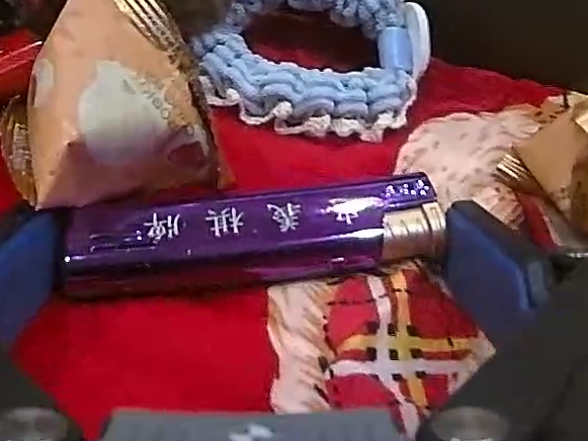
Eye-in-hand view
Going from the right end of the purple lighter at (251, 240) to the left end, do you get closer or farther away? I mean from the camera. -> closer
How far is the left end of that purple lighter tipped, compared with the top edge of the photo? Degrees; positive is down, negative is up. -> 6
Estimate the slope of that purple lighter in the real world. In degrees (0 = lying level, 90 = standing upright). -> 2°
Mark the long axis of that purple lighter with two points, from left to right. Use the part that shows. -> (58, 255) and (444, 216)
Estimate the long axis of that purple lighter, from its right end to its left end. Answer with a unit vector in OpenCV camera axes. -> (-0.98, 0.11, -0.19)
